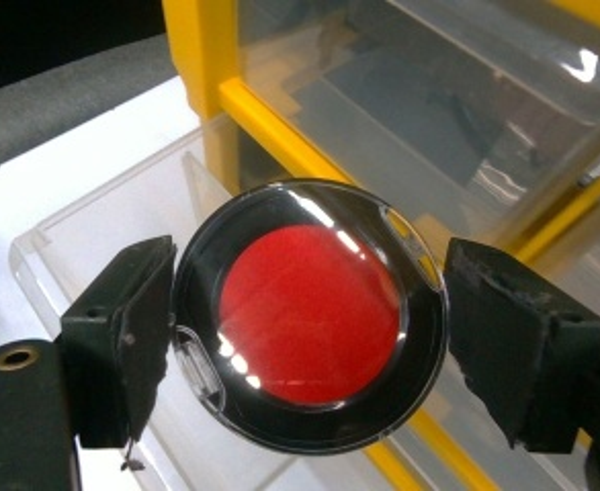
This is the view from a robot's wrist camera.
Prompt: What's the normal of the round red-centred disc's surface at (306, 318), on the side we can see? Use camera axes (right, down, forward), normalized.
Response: (0.04, -0.32, -0.95)

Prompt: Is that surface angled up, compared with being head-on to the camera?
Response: Yes

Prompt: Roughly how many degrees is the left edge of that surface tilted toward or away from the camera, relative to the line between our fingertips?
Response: Away from the camera by 3 deg

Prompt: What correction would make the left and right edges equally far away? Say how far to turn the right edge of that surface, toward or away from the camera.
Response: Turn it toward the camera by 3 deg

